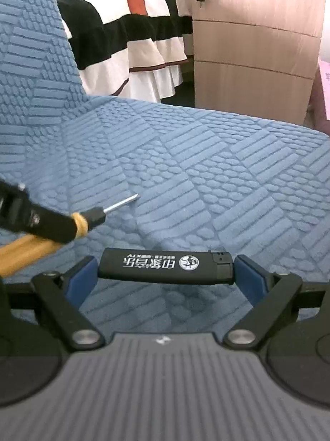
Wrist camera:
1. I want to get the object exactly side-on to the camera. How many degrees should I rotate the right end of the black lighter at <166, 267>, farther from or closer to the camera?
Turn it 2 degrees farther from the camera.
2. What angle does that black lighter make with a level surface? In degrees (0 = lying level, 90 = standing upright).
6 degrees.
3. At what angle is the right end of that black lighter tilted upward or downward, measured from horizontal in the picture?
3 degrees downward.
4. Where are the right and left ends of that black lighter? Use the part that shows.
<235, 270> and <98, 262>
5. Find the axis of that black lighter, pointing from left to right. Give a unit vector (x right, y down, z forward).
(1.00, 0.05, -0.05)
